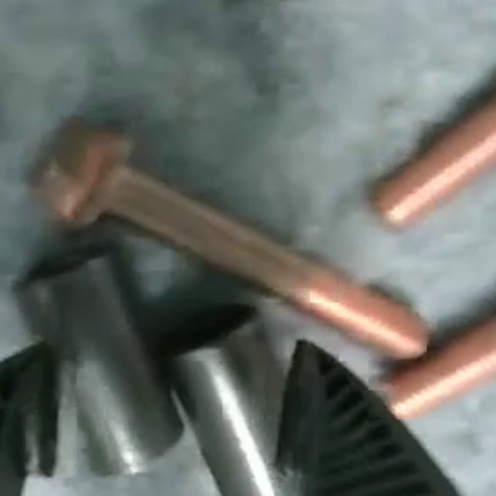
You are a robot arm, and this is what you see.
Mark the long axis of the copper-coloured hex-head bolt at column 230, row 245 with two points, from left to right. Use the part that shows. column 47, row 151 and column 426, row 345
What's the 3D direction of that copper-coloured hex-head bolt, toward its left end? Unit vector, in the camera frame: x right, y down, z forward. (-0.80, -0.42, -0.43)
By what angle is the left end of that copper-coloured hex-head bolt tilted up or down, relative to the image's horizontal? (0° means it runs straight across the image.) 27 degrees up
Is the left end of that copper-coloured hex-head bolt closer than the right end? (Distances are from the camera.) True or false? true
